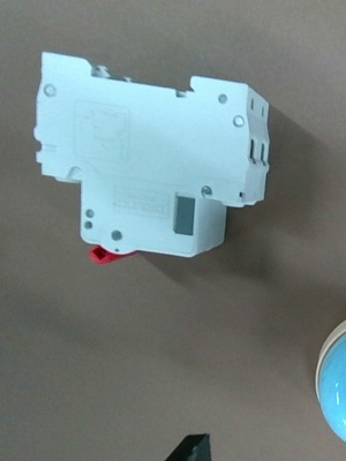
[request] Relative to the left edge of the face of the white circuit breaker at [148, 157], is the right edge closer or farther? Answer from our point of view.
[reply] Closer
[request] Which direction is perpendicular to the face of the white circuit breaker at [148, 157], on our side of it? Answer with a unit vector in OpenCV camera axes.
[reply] [-0.38, 0.12, -0.92]
